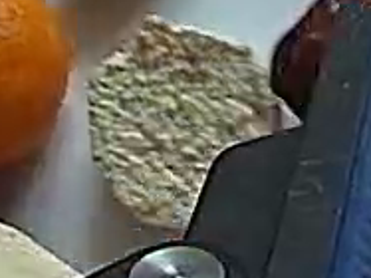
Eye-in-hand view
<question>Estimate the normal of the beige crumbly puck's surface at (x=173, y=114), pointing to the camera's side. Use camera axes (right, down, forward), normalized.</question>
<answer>[-0.33, -0.09, -0.94]</answer>
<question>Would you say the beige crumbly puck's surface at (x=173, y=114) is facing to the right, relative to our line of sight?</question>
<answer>No</answer>
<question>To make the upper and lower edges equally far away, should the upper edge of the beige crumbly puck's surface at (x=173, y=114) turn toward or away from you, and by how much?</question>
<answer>Turn it 7 degrees toward me</answer>
